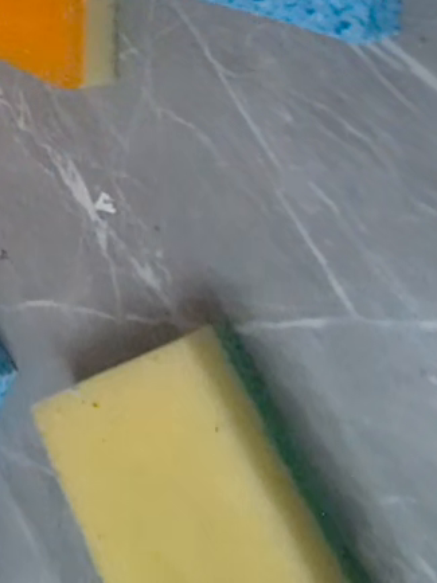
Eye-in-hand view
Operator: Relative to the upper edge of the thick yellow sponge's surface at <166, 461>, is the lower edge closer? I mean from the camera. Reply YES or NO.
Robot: NO
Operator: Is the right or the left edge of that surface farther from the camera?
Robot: left
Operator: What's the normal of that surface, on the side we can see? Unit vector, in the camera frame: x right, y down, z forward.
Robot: x=-0.56, y=0.27, z=-0.78
